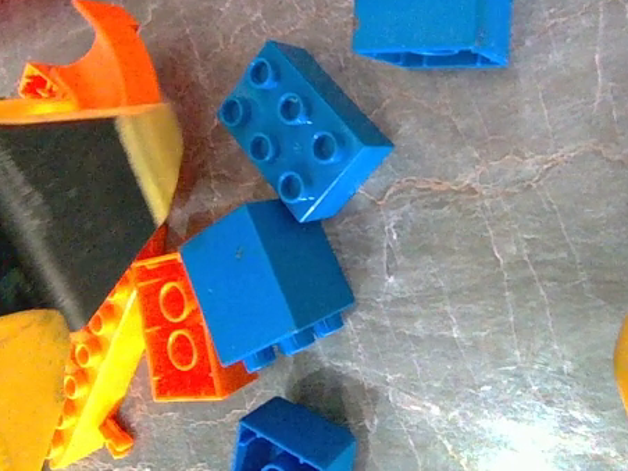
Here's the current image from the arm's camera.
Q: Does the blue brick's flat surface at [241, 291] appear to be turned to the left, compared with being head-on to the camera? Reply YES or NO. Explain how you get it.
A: Normal (right, down, forward): (-0.55, 0.14, -0.82)
Result: YES
